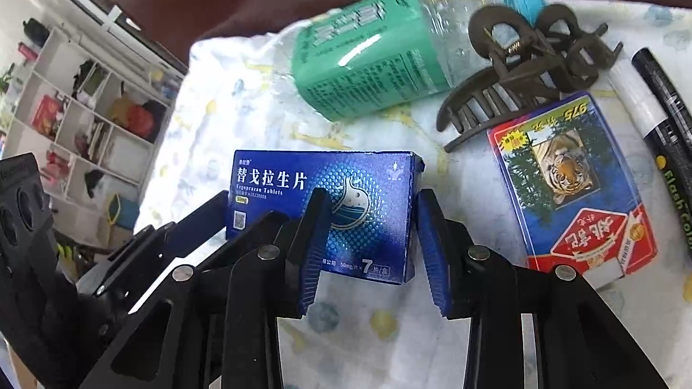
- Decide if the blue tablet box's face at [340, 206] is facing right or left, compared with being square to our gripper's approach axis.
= Left
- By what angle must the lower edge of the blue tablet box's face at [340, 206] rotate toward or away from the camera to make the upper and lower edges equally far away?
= Turn it away from the camera by 3 degrees
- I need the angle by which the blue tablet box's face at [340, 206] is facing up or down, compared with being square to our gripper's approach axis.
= Up by 34 degrees
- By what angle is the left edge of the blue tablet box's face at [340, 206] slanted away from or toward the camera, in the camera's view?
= Away by 29 degrees
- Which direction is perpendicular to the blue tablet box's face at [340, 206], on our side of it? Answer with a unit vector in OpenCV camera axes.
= [-0.47, -0.08, -0.88]
